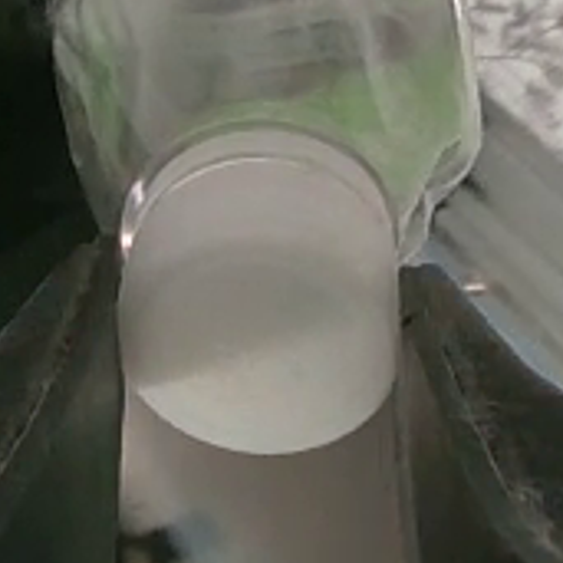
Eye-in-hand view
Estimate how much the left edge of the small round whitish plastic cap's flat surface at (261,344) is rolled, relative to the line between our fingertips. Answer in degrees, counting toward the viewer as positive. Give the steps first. Normal (right, down, forward): (0.00, 0.49, -0.87)
Line between the fingertips: (1.00, 0.01, 0.00)
Result: 1
